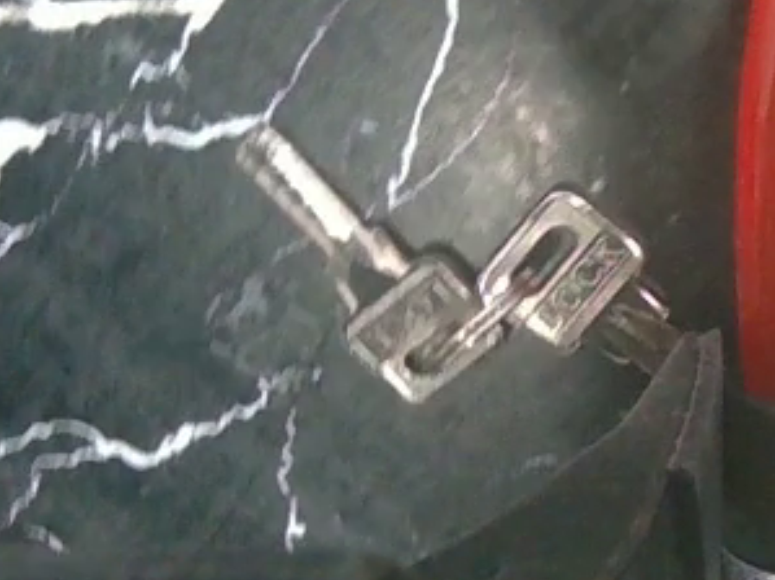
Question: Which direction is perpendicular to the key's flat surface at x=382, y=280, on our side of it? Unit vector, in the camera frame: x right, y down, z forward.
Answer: (-0.27, 0.32, -0.91)

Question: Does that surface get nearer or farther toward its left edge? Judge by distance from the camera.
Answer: Farther.

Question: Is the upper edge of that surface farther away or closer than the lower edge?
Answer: Closer.

